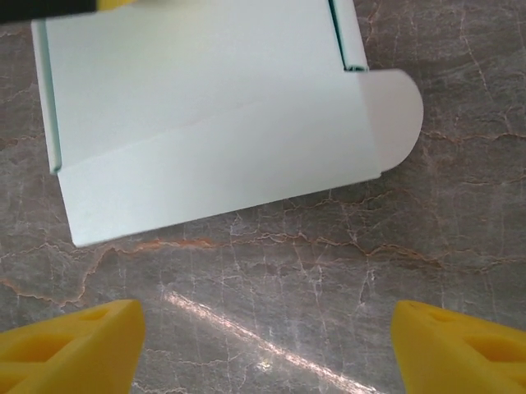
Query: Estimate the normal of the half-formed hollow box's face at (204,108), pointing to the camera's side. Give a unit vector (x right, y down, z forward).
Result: [-0.35, -0.01, -0.94]
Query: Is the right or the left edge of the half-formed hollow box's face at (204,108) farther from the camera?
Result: Left.
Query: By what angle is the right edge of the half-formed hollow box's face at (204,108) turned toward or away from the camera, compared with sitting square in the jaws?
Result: Toward by 20°.
